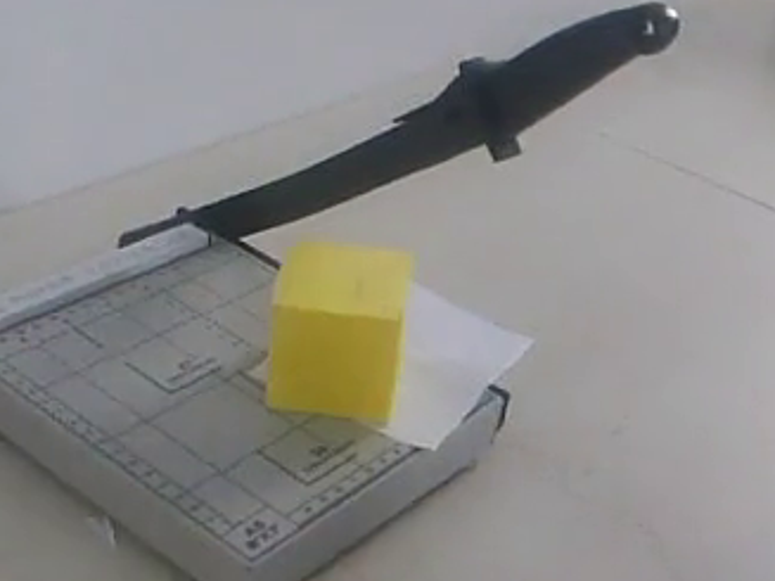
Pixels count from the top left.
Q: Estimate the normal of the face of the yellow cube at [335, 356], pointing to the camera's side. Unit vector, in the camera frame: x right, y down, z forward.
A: [-0.14, 0.52, -0.84]
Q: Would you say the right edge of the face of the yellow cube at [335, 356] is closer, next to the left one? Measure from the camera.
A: yep
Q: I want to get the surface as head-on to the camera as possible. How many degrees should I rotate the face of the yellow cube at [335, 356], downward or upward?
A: turn it 35° up
